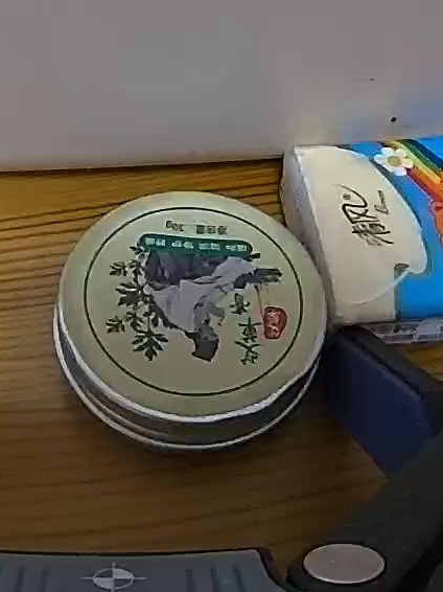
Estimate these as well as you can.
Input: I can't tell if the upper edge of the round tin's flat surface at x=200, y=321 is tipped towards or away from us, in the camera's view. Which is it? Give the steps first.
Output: Normal (right, down, forward): x=0.10, y=-0.47, z=-0.88
Result: away from us
